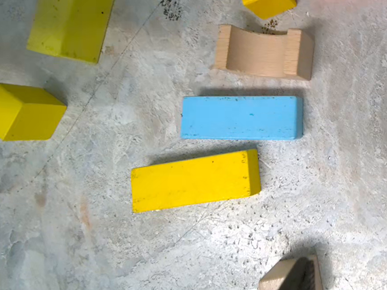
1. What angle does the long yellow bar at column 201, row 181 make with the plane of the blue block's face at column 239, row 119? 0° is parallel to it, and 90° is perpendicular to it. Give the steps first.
Ends: left column 131, row 194; right column 259, row 171
Axis, right to left (right, down, forward): (-0.81, 0.13, 0.56)
Other normal: (-0.56, 0.04, -0.82)
Result: 0 deg
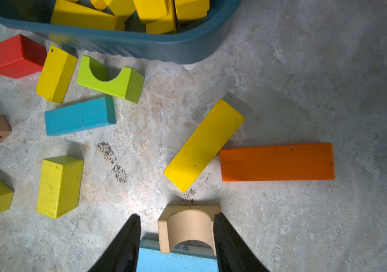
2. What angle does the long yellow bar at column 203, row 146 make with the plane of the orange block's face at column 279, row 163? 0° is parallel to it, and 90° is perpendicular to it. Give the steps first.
Ends: lower column 174, row 183; upper column 233, row 108
Axis, upper to lower (right, down, forward): (-0.63, 0.77, 0.07)
Other normal: (-0.08, 0.02, -1.00)
Result: 0 deg
